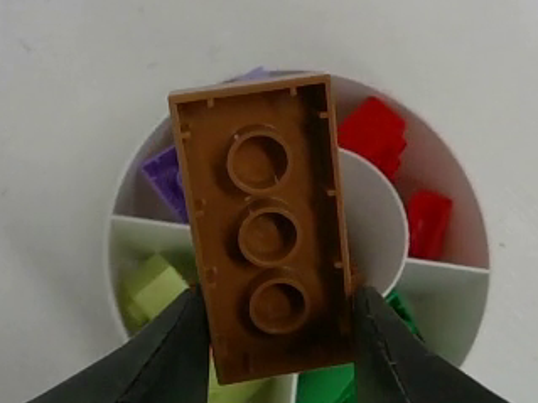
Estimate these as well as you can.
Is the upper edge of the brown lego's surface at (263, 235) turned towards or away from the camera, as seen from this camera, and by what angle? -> Towards by 15°.
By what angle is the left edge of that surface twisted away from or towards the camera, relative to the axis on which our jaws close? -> Towards by 8°.
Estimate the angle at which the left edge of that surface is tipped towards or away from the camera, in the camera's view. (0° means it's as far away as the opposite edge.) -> Towards by 4°.
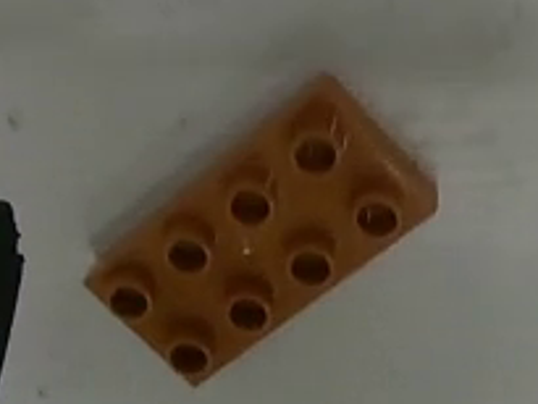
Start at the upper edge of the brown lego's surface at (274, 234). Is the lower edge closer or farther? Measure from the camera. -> Farther.
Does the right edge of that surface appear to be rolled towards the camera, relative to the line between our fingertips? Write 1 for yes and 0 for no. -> 1
